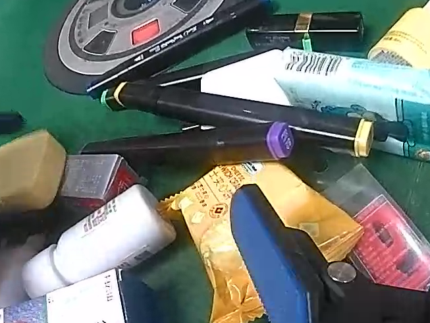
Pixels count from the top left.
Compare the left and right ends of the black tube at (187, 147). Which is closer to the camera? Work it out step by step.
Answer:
Ends: right (293, 140); left (80, 150)
Axis, left to right (right, down, forward): [0.87, -0.02, -0.49]
Result: The right end.
